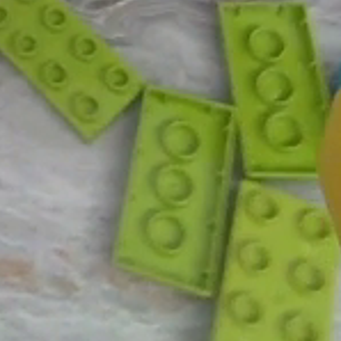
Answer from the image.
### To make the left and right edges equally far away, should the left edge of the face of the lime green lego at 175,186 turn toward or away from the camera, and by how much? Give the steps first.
Normal (right, down, forward): [0.10, -0.22, -0.97]
Result: turn it 6° away from the camera

